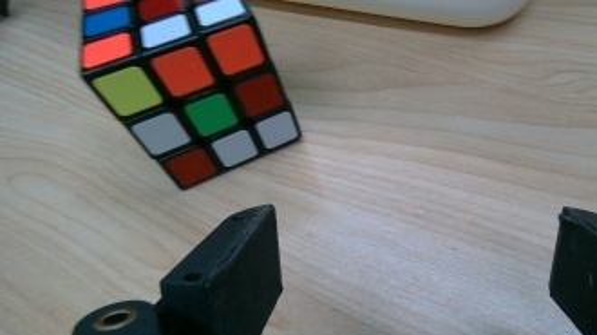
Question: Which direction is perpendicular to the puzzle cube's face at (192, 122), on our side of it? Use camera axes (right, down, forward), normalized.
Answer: x=0.31, y=0.62, z=-0.72

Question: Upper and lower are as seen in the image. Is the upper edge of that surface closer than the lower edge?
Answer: Yes

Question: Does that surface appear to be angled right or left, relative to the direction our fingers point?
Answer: Right

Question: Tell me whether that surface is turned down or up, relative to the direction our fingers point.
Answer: Down

